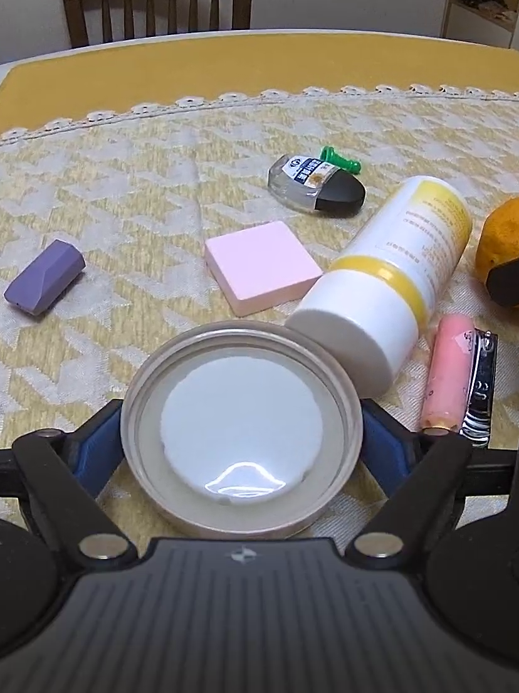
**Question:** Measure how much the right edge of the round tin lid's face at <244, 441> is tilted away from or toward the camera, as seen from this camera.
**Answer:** 0 degrees.

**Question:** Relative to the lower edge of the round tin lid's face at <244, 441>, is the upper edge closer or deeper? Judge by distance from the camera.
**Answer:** Deeper.

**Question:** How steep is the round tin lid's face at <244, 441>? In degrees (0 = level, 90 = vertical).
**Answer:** 5 degrees.

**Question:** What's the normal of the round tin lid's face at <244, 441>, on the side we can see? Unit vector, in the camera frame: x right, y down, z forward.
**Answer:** x=0.02, y=-0.51, z=-0.86

